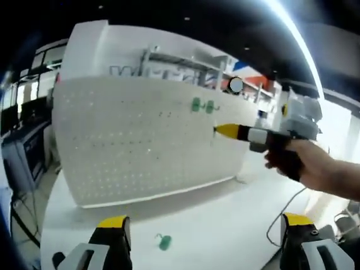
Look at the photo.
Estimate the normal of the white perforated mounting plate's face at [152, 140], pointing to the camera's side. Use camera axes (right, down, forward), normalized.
(0.42, 0.31, -0.85)
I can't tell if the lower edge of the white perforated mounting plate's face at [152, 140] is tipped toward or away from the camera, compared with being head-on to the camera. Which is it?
Away from the camera.
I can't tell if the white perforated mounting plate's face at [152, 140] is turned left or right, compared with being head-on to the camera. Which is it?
Right.
